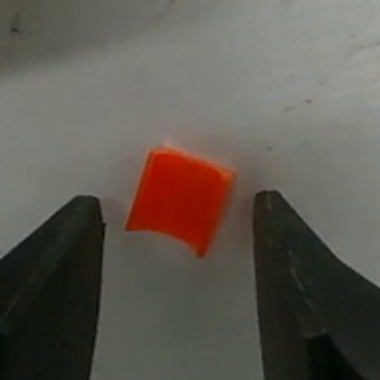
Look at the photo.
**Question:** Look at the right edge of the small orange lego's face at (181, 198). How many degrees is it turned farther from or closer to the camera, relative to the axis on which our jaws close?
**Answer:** closer by 7°

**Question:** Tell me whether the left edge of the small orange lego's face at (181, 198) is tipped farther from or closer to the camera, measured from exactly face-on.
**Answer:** farther

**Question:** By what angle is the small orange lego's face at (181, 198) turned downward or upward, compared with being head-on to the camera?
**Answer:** down by 7°

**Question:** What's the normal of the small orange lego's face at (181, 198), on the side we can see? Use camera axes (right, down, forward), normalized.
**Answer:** (-0.14, 0.12, -0.98)

